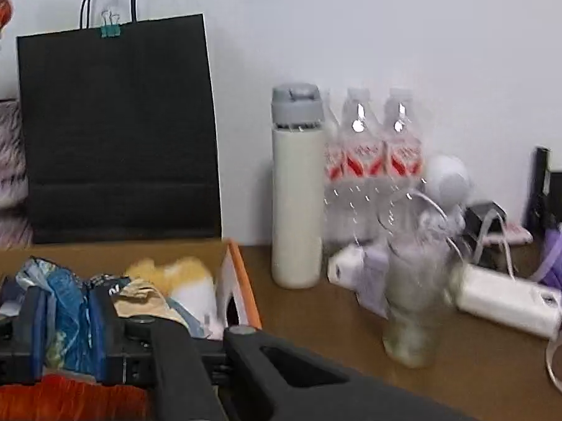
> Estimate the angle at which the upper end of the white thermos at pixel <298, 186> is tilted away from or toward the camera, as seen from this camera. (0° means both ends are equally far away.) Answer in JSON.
{"direction": "toward", "degrees": 16}
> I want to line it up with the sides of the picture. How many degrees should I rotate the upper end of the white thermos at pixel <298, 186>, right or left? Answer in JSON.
{"turn": "none", "degrees": 0}
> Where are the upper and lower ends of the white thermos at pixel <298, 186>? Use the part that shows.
<295, 83> and <294, 289>
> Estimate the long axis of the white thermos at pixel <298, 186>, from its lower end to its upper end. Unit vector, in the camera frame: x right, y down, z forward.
[0.01, -0.95, -0.31]
